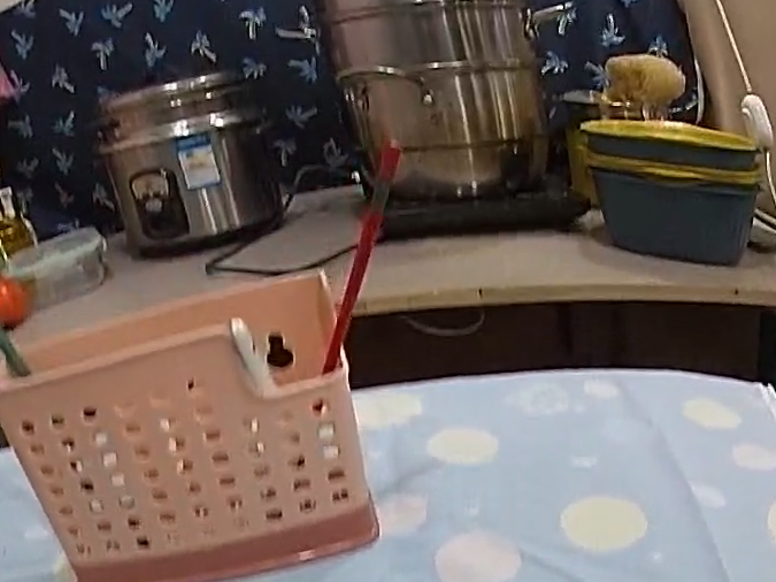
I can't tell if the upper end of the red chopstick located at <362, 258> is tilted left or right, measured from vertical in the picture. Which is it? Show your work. Ends: upper <395, 142>; lower <327, 374>
Result: right
